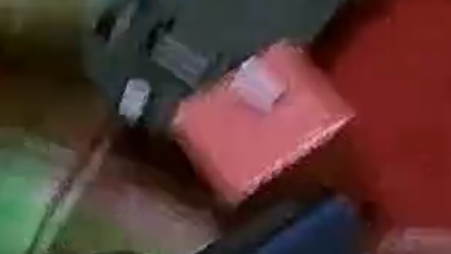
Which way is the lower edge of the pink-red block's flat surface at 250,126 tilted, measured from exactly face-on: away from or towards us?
Towards.
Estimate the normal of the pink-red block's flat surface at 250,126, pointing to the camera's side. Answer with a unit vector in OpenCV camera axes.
[-0.31, -0.60, -0.74]
